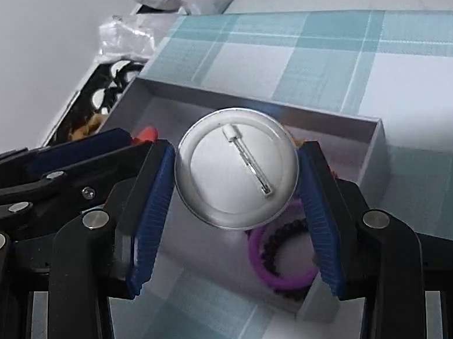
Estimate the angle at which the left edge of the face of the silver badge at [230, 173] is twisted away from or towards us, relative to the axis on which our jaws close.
away from us by 4 degrees

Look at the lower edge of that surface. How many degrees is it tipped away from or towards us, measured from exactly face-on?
towards us by 8 degrees

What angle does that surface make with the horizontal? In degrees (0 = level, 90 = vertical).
28 degrees

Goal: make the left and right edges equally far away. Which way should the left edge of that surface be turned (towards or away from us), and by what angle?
turn it towards us by 5 degrees

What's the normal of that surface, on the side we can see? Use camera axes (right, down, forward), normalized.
(-0.10, -0.14, -0.98)

